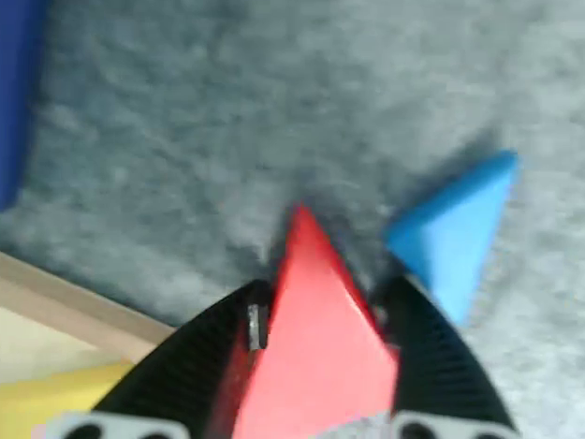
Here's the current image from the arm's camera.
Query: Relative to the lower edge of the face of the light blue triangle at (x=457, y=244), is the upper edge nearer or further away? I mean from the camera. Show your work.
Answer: Normal (right, down, forward): x=-0.03, y=0.48, z=-0.87
Result: Nearer
